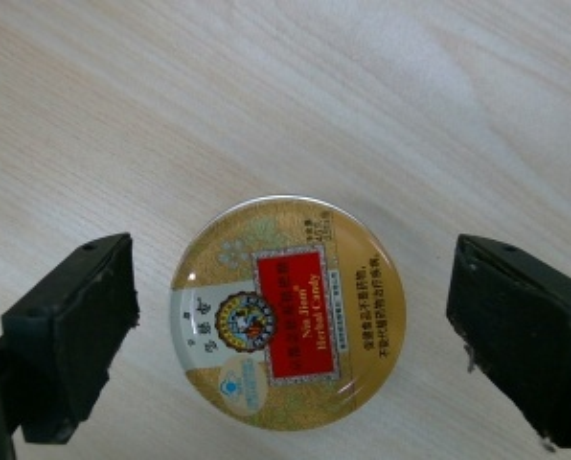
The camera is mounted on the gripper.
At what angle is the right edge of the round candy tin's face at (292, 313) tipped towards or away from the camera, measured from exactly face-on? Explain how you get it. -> Normal (right, down, forward): (0.03, 0.08, -1.00)
Result: 3° away
